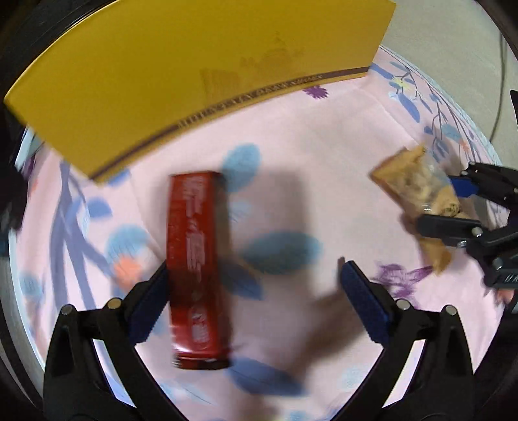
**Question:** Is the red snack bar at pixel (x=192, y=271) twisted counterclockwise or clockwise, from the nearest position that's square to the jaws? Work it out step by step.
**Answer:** Ends: upper (x=189, y=170); lower (x=207, y=370)
Axis, lower to upper (right, down, forward): x=-0.14, y=-0.93, z=0.33
Fingers: x=-0.01, y=-0.29, z=0.96
Result: counterclockwise

